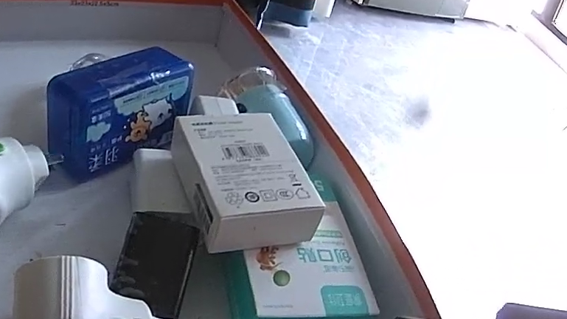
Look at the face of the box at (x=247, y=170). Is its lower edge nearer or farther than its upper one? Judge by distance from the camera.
Nearer.
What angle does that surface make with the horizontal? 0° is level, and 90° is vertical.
3°.
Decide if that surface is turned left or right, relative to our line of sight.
Right.
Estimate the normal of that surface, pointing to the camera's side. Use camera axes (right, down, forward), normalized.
[0.27, -0.74, -0.61]
